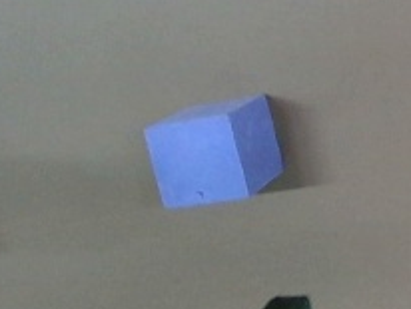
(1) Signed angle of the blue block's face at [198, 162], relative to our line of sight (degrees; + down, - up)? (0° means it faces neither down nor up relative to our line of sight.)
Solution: 19
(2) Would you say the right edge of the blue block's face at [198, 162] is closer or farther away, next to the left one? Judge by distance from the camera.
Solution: Closer.
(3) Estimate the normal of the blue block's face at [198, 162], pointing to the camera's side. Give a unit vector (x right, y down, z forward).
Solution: (-0.46, 0.28, -0.84)
